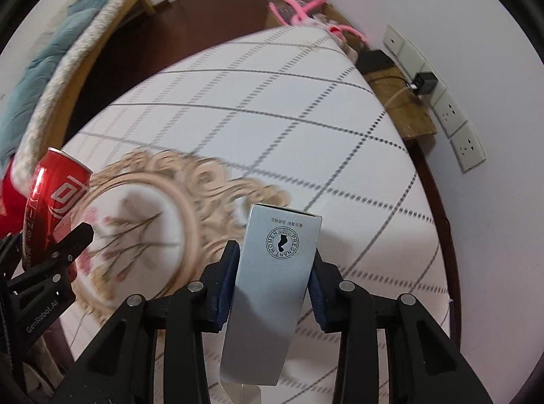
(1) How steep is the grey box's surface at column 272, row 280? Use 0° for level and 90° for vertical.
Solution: 12 deg
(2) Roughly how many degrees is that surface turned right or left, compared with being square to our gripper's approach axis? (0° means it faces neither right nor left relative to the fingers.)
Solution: right by 2 deg
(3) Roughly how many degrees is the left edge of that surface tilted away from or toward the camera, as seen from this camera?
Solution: toward the camera by 3 deg
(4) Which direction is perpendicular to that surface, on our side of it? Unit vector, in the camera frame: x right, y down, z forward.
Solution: (0.04, -0.13, -0.99)
